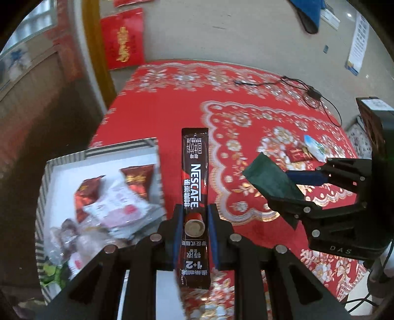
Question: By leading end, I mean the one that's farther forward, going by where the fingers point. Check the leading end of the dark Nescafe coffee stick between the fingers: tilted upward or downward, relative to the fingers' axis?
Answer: Up.

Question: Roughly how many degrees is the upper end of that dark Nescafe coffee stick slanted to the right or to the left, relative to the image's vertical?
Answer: 0 deg.

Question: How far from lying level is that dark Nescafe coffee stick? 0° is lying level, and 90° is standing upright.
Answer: 11 deg.

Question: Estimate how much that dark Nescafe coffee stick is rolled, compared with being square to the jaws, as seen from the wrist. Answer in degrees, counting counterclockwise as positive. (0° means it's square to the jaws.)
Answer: 0

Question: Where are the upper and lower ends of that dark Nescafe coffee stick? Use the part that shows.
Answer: 195,128 and 194,289

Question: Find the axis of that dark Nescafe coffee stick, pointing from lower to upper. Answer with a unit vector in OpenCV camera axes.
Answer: [0.00, -0.92, 0.38]

